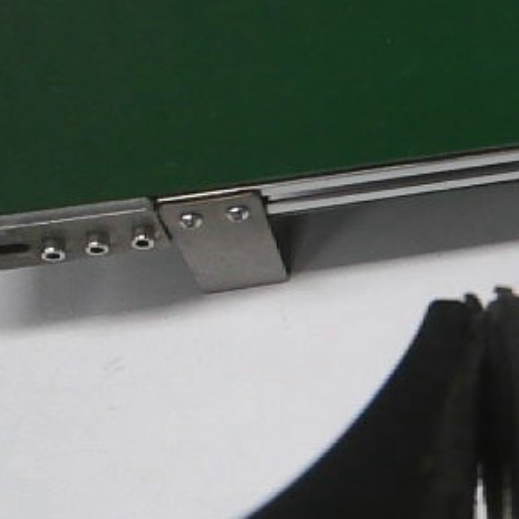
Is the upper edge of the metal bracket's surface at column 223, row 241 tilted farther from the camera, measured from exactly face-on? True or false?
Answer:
false
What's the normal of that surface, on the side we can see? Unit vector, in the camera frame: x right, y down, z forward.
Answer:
[0.06, 0.88, -0.47]
